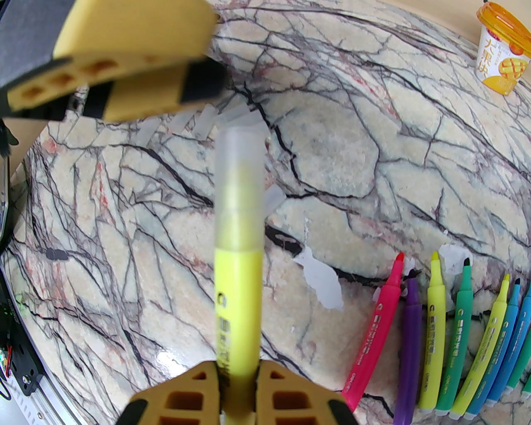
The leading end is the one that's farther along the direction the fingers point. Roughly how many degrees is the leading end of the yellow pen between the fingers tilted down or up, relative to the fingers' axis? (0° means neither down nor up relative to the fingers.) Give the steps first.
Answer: Ends: upper (239, 127); lower (236, 424)
Axis, lower to upper (right, down, forward): x=0.02, y=-1.00, z=-0.05
Fingers: x=-0.08, y=-0.45, z=0.89
Result: 66 degrees up
